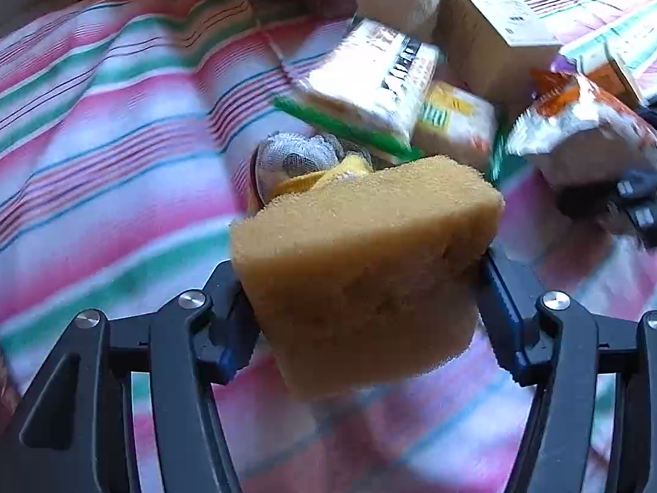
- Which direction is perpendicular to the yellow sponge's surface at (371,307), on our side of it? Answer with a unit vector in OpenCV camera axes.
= (0.17, 0.56, -0.81)
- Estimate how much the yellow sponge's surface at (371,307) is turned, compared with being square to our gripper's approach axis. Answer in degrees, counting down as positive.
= 2
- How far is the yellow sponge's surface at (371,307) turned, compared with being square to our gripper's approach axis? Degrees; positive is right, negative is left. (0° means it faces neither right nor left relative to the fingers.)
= 15
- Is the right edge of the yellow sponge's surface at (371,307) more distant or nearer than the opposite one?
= more distant
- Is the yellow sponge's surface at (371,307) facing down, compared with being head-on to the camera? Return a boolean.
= true
